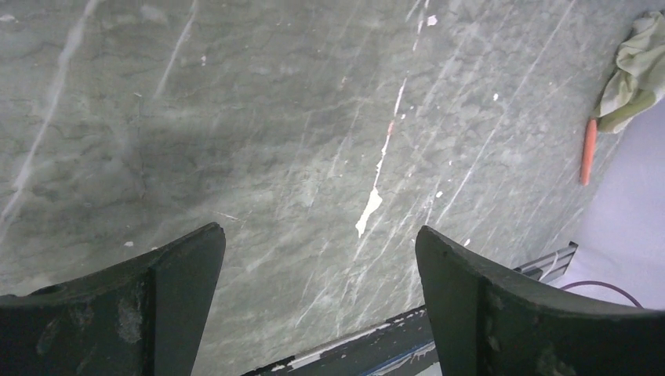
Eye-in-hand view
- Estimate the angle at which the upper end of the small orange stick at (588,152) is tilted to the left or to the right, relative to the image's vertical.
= 8 deg right
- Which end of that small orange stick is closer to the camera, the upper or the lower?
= Upper
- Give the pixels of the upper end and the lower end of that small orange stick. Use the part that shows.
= (593,117) and (583,185)
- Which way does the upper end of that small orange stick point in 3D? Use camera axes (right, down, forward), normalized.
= [-0.42, -0.61, -0.68]
